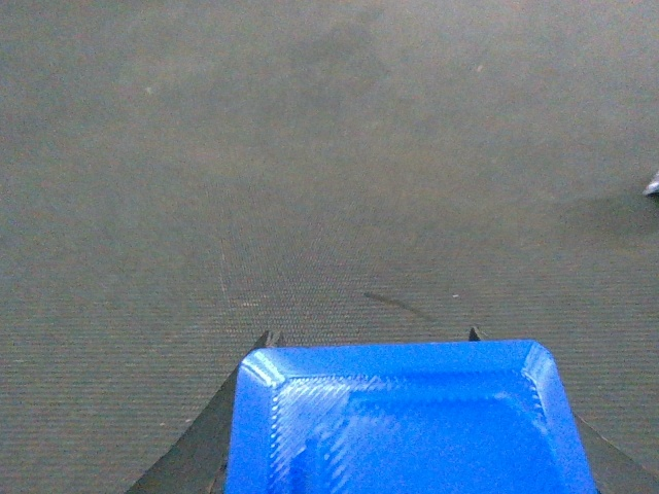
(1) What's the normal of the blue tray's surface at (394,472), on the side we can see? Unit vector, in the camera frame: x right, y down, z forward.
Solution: x=0.01, y=-0.66, z=-0.75
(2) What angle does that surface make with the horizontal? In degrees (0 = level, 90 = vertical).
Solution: 4°.
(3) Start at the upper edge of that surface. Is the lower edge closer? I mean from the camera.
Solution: Yes.
